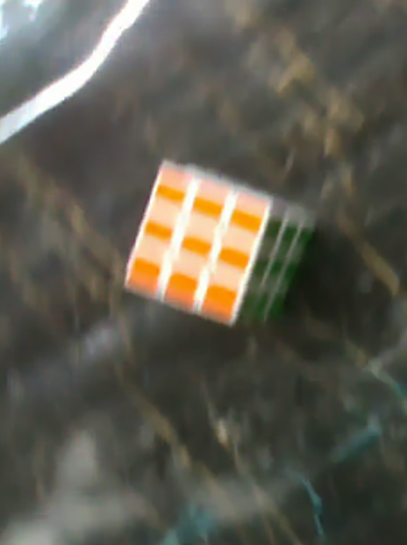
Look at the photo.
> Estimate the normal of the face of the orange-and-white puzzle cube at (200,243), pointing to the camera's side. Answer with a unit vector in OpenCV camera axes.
(-0.43, -0.02, -0.90)
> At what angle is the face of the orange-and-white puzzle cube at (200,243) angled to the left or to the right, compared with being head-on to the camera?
26 deg to the left
